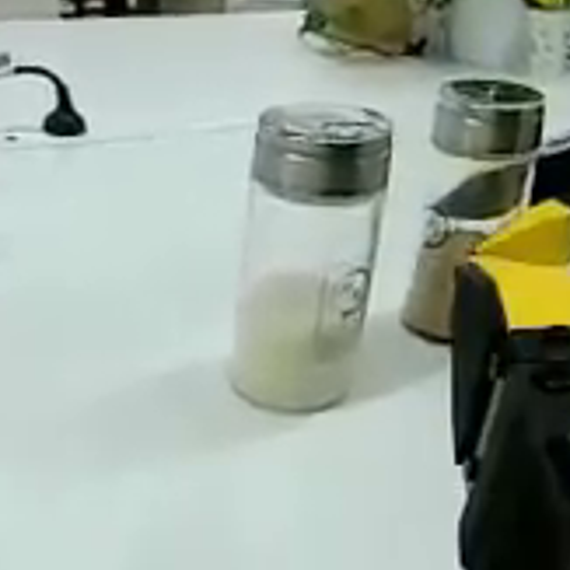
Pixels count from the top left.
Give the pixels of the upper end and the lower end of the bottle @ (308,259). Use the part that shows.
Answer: (328,107) and (280,409)
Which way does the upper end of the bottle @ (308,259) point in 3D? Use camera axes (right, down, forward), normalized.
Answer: [0.11, -0.87, -0.48]
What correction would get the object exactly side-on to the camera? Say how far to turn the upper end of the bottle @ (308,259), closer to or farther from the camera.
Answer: turn it 28 degrees farther from the camera
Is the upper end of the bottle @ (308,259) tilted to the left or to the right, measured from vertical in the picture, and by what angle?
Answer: 9 degrees right
